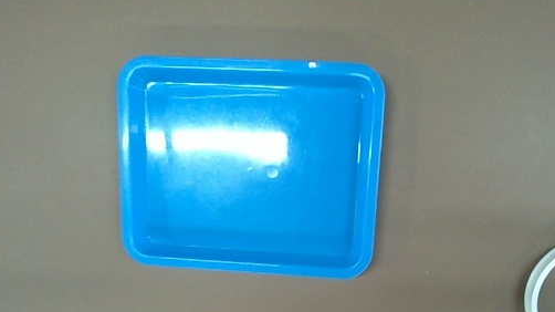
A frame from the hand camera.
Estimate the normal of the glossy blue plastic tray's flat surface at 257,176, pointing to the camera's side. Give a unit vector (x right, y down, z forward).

[-0.15, -0.03, -0.99]

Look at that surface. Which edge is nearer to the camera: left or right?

Right

